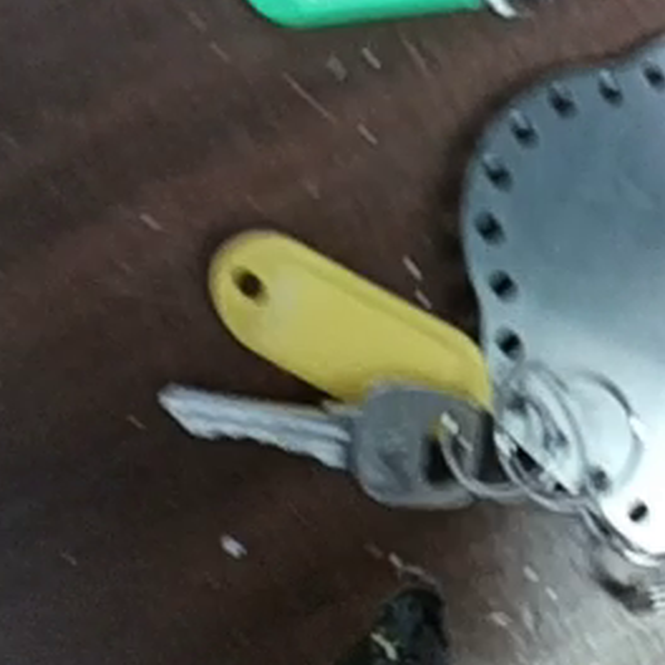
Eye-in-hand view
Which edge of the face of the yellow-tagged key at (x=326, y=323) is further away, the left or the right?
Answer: Left
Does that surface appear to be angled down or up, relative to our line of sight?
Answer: Down
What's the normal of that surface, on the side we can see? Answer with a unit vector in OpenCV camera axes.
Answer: (-0.33, 0.42, -0.85)
